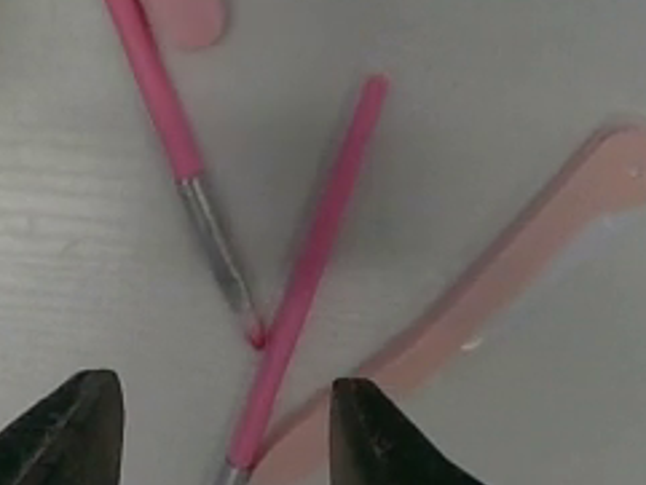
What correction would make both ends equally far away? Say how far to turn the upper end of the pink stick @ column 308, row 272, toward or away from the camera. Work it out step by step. Ends: upper column 381, row 76; lower column 236, row 467
Axis, lower to upper (right, down, forward): (0.33, -0.91, -0.26)
Result: Turn it 18 deg away from the camera.
